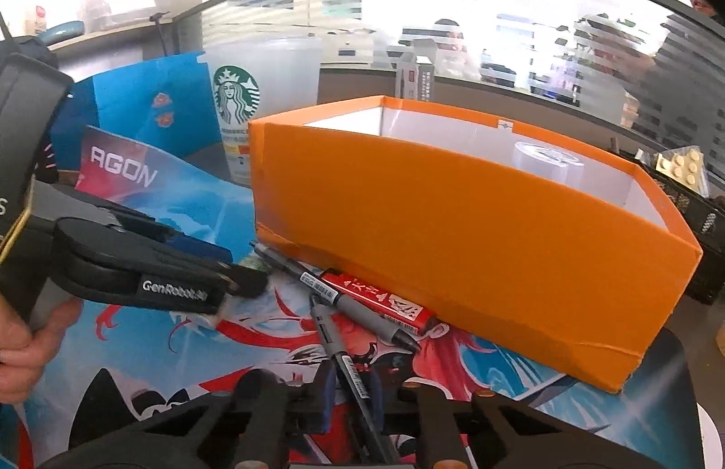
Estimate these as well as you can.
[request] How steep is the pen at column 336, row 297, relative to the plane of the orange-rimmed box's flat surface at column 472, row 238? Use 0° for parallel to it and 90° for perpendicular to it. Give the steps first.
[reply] Ends: left column 253, row 243; right column 419, row 351
Axis, right to left (right, down, forward): [-0.76, -0.37, 0.54]
Other normal: [-0.53, 0.38, -0.75]
Result: 8°
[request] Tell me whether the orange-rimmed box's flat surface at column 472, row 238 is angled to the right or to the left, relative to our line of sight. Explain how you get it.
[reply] Normal (right, down, forward): [-0.53, 0.38, -0.75]
Result: to the left
